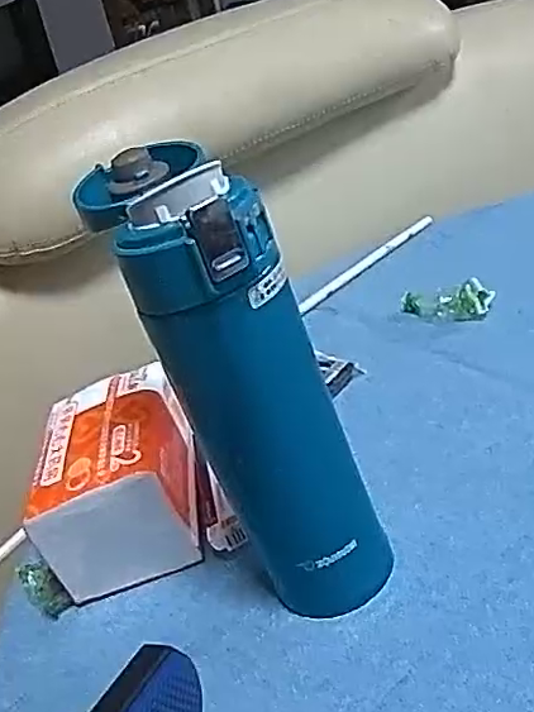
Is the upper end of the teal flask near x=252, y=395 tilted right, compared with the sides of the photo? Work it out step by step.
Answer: Ends: upper x=166, y=175; lower x=353, y=610
Result: No
